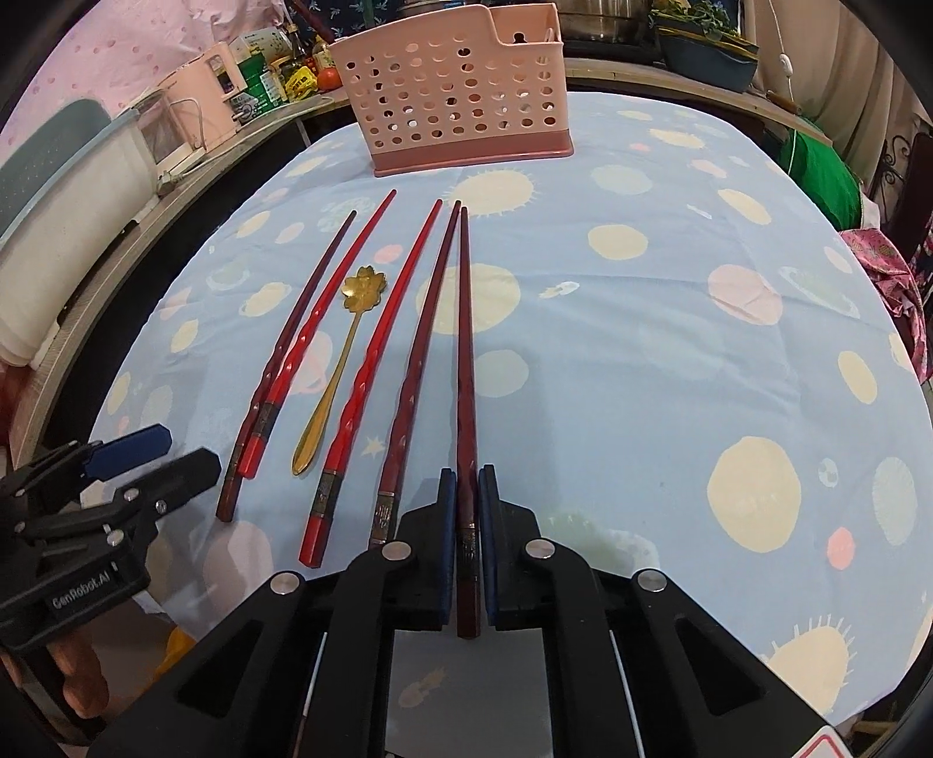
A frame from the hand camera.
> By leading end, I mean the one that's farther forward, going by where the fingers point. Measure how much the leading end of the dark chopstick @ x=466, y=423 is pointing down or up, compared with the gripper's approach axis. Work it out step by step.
Ends: upper x=463, y=206; lower x=469, y=639
Axis, lower to upper (right, down, forward): x=-0.01, y=-0.82, z=0.57
Fingers: x=0.00, y=-0.22, z=0.98
Result: 43° up
